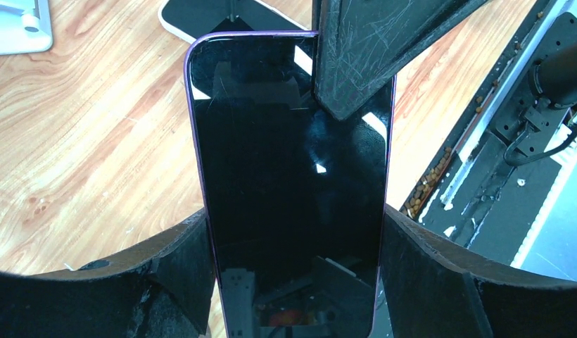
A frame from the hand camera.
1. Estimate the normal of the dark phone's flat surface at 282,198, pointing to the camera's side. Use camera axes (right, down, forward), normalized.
x=0.02, y=0.32, z=-0.95
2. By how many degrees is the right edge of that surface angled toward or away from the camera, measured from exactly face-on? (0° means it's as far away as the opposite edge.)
0°
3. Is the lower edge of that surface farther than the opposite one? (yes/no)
yes
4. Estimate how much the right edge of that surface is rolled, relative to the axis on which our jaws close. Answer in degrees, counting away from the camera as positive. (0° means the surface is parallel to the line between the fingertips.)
4
